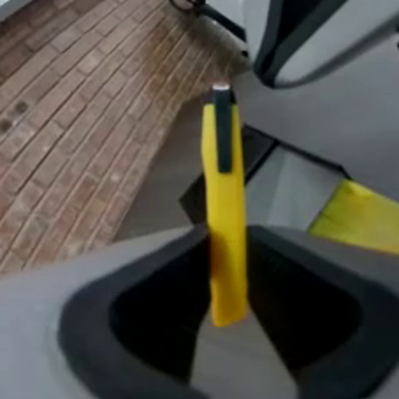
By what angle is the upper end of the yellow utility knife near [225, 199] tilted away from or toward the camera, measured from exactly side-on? toward by 5°
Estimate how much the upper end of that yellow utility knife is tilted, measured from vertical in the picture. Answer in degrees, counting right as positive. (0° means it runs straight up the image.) -3
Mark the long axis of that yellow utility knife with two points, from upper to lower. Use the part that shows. [219, 85] and [230, 325]
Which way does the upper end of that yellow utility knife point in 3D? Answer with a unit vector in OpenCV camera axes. [-0.03, -1.00, -0.06]
